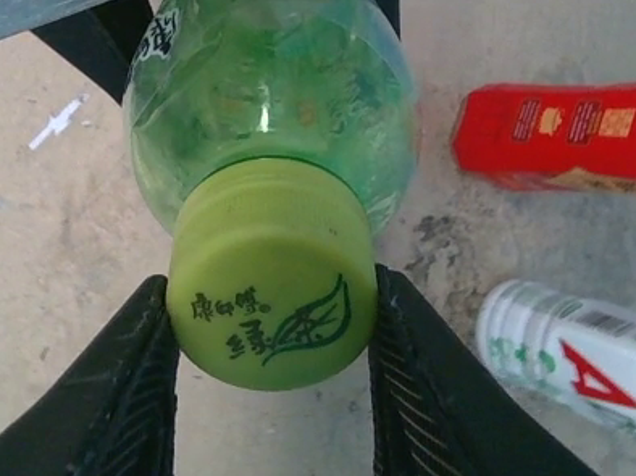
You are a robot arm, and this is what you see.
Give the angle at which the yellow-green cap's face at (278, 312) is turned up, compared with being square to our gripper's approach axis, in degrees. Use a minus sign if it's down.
7
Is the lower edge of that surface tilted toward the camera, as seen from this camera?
No.
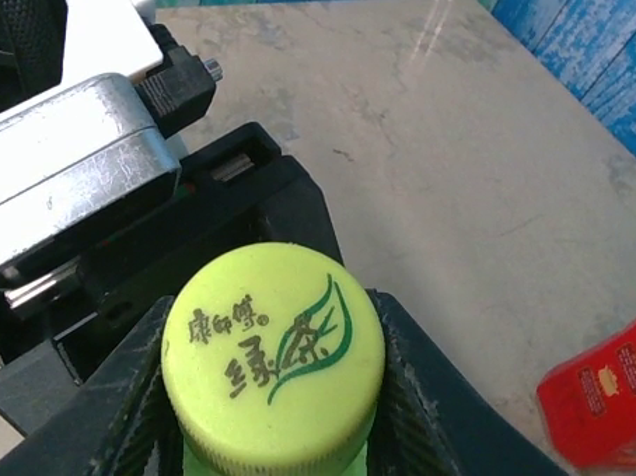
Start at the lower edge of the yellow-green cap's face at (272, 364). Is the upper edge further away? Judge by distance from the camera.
Yes.
